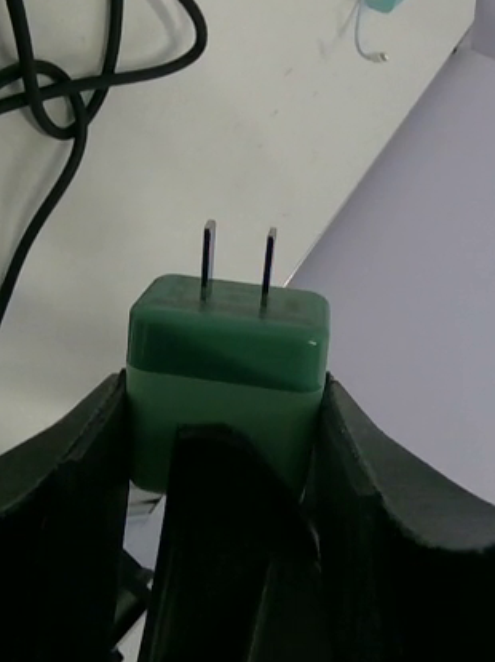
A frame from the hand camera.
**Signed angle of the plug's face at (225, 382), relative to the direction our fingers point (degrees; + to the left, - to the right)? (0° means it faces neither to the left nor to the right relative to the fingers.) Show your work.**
Normal (right, down, forward): [-0.07, 0.34, -0.94]
Fingers: [0.02, -0.79, 0.62]
Result: 4

